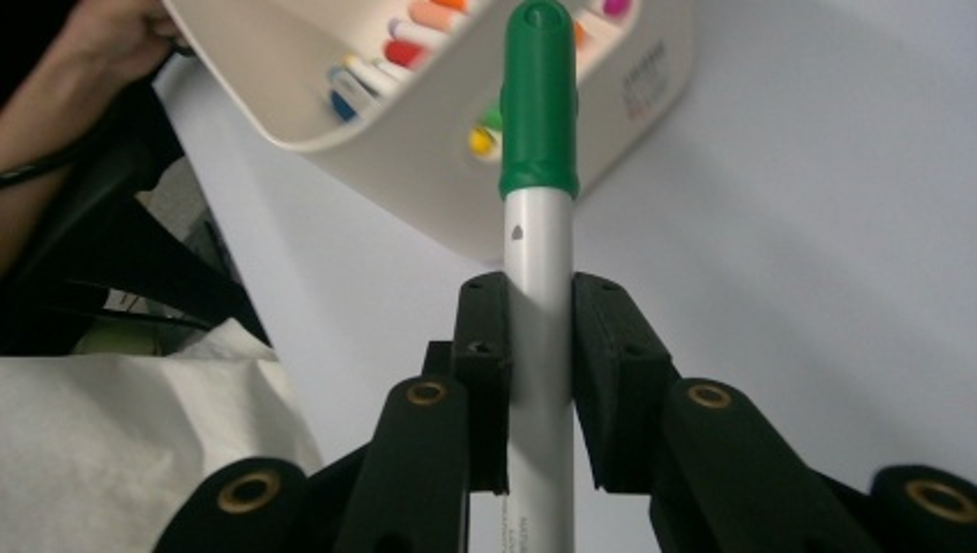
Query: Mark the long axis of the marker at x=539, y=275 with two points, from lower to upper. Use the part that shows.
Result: x=540, y=551 and x=537, y=0
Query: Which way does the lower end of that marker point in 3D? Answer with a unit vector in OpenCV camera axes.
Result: [-0.01, 0.99, -0.14]
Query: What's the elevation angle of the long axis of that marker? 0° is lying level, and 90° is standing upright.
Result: 8°
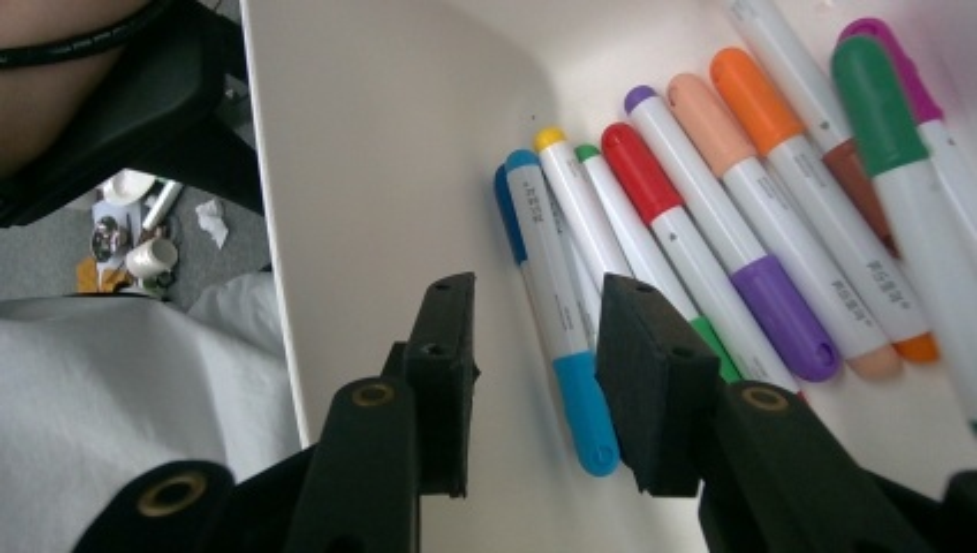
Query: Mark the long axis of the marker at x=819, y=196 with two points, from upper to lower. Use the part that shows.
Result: x=718, y=52 and x=935, y=359
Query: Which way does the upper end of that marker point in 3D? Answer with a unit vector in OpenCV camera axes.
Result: [-0.40, -0.87, 0.27]
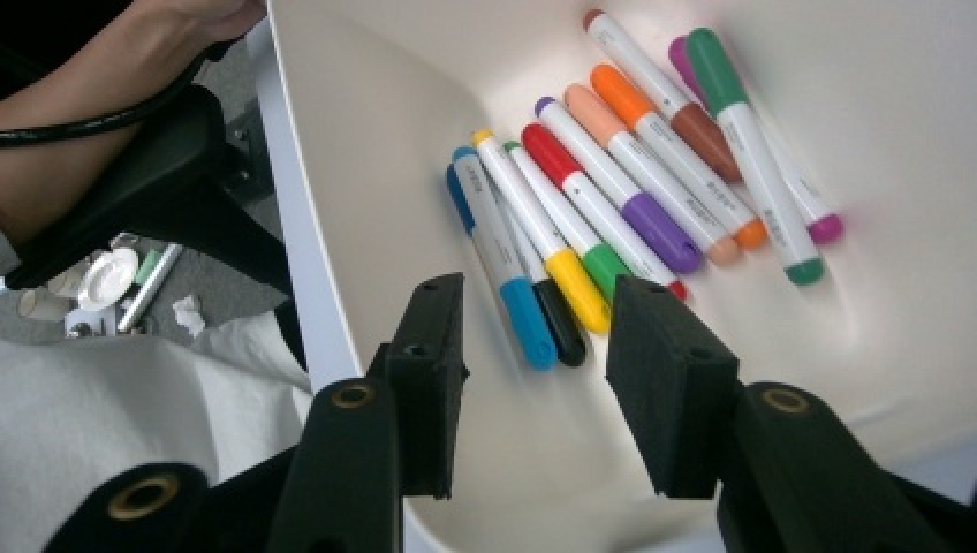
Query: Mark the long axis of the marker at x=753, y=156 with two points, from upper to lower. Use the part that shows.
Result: x=697, y=29 and x=808, y=283
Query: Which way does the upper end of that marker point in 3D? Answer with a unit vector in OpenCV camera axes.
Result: [-0.28, -0.94, 0.20]
